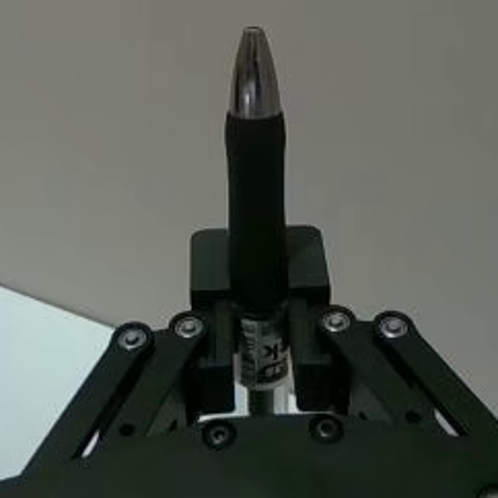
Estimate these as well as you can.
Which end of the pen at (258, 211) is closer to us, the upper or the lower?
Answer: upper
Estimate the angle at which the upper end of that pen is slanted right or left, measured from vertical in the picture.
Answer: 2 degrees left
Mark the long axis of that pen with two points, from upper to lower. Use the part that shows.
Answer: (252, 27) and (264, 414)
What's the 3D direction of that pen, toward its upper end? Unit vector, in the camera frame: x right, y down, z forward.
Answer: [-0.03, -0.89, -0.45]
